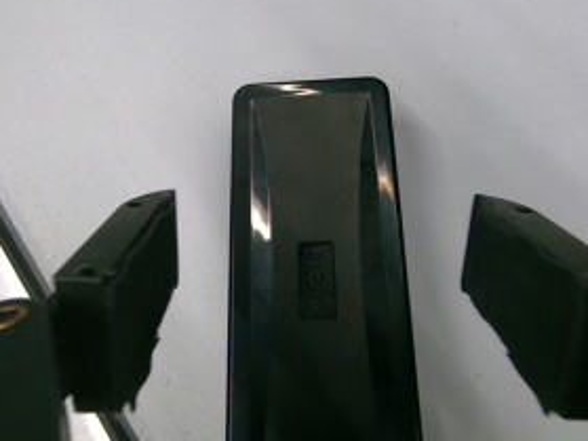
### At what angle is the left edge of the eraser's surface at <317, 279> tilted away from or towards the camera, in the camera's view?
0 deg

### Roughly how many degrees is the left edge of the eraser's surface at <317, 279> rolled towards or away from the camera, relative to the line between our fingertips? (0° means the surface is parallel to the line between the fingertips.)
away by 6 deg

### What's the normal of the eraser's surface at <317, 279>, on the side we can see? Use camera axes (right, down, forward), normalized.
x=-0.05, y=-0.23, z=-0.97

